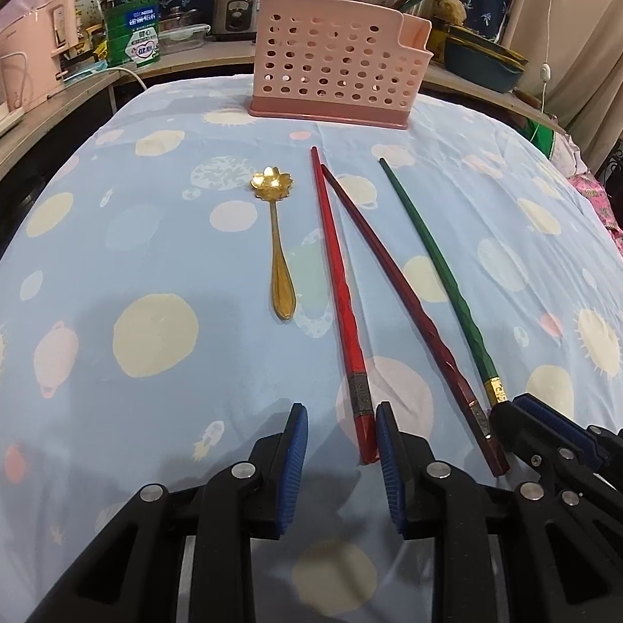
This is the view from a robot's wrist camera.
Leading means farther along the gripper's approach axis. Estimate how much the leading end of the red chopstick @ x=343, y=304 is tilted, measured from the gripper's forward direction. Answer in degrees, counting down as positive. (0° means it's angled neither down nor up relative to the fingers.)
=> -46
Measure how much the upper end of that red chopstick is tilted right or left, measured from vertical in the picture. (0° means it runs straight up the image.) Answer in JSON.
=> {"direction": "left", "degrees": 10}
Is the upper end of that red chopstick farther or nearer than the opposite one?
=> farther
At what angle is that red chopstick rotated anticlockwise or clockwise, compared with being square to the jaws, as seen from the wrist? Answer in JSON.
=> {"direction": "anticlockwise", "degrees": 12}
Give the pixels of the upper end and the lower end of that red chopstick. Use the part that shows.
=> x=313, y=146 and x=372, y=463
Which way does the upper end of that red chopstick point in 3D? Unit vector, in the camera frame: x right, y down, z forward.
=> x=-0.10, y=-0.84, z=0.53
